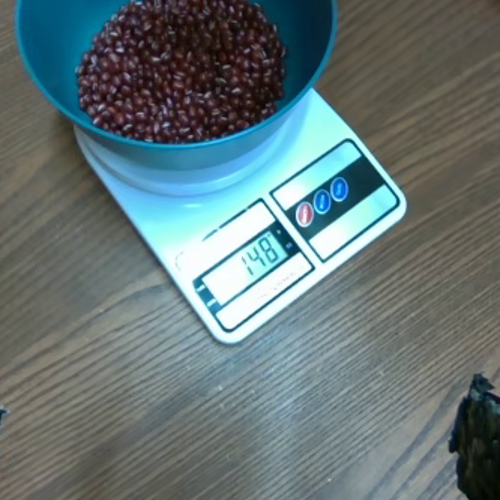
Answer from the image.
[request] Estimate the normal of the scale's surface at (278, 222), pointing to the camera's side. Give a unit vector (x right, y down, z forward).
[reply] [0.11, -0.21, -0.97]
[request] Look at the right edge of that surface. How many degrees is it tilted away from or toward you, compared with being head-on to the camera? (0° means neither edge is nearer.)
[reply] Away by 10 degrees
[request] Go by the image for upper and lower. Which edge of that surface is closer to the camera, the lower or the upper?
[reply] Lower
